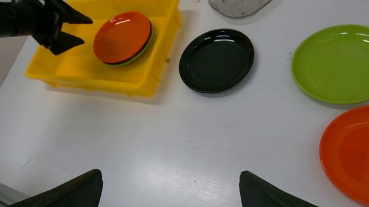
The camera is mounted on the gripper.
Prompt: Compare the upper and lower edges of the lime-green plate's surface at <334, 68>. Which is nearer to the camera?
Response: The lower edge

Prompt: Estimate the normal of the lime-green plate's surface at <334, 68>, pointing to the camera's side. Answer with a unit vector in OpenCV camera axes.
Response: [-0.32, -0.46, -0.83]

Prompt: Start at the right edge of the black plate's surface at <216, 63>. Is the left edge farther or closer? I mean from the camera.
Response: Farther

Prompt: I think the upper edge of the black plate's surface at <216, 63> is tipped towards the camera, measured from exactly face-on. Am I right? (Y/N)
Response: N

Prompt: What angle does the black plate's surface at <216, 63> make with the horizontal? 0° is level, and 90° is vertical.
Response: 1 deg

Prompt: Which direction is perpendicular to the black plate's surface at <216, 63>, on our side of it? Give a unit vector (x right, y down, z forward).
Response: [-0.32, -0.47, -0.82]

